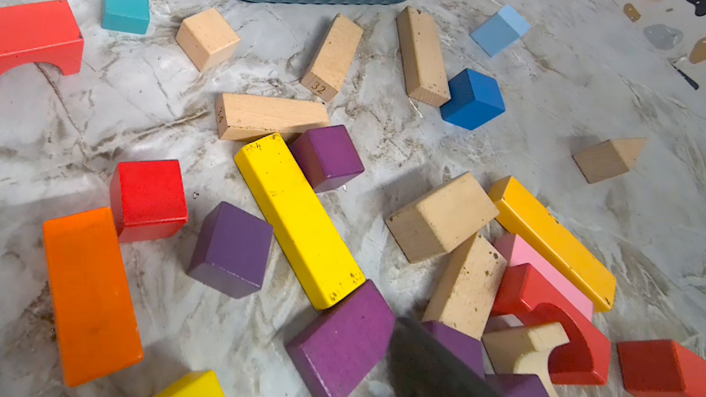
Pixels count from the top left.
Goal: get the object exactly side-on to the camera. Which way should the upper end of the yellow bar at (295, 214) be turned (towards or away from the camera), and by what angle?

Turn it away from the camera by 2 degrees.

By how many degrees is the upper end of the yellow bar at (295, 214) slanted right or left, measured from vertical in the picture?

Left by 30 degrees.

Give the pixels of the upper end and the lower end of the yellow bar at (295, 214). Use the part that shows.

(253, 140) and (343, 299)

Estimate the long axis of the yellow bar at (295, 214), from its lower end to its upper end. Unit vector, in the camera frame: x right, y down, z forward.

(-0.52, -0.85, -0.06)

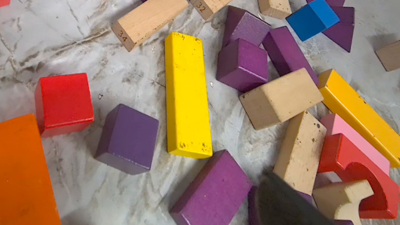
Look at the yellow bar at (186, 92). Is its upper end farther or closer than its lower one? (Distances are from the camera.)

Farther.

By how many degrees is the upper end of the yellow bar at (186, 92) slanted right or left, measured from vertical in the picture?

Left by 5 degrees.

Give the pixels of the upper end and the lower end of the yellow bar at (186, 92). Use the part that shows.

(181, 31) and (192, 159)

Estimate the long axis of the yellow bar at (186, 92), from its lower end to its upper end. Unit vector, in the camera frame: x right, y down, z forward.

(-0.07, -0.97, 0.23)

